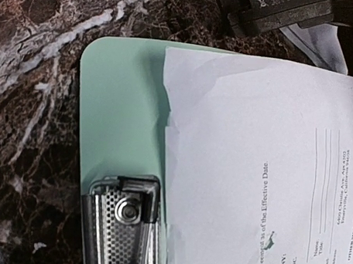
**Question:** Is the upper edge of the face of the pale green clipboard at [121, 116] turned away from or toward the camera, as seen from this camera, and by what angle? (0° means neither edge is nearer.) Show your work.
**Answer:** Normal (right, down, forward): [0.31, -0.22, -0.93]
Result: away by 16°

